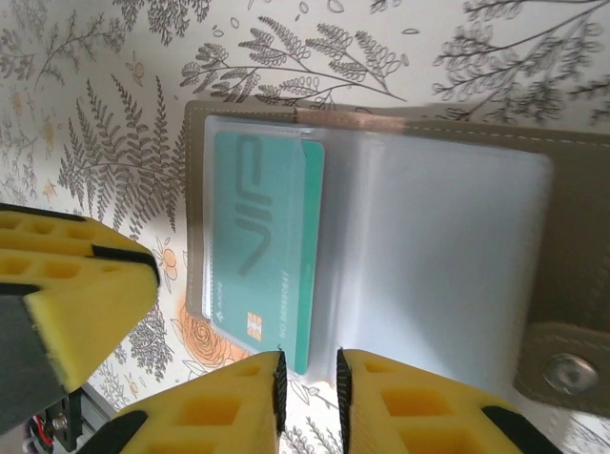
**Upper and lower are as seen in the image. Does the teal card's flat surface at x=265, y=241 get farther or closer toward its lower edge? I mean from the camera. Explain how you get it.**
Normal (right, down, forward): x=-0.61, y=0.17, z=-0.77
Result: farther

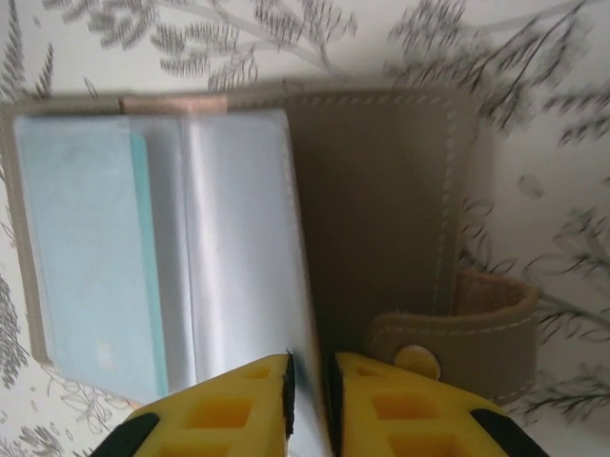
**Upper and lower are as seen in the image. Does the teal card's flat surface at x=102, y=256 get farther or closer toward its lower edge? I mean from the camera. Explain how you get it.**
Normal (right, down, forward): x=-0.41, y=0.20, z=-0.89
Result: farther

